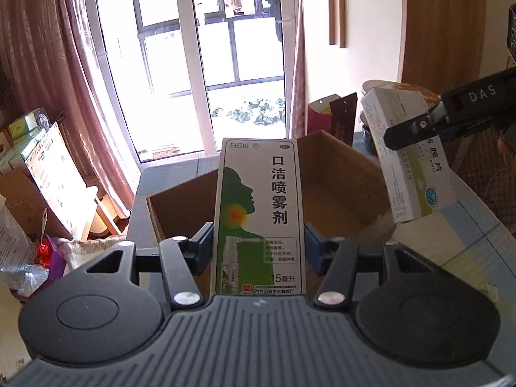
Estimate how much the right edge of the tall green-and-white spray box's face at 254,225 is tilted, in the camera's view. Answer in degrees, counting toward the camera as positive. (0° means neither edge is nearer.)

-1

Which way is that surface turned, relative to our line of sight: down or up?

up

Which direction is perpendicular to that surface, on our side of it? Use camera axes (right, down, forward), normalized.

[0.04, -0.39, -0.92]

